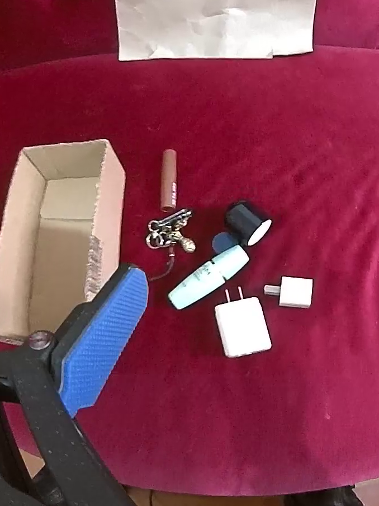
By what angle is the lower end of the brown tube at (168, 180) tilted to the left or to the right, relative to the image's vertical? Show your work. Ends: lower (168, 211); upper (169, 149)
Result: to the left by 1°
